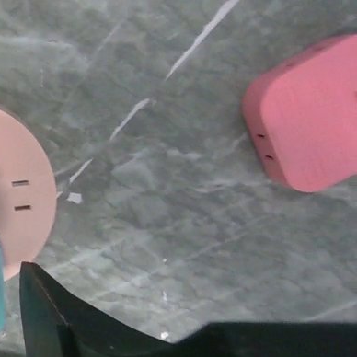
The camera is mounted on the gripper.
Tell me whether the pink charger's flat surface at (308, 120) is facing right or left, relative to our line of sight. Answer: right
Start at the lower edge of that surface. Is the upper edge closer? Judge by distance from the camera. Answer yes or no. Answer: yes
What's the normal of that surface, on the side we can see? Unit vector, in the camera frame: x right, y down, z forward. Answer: (0.38, 0.25, -0.89)
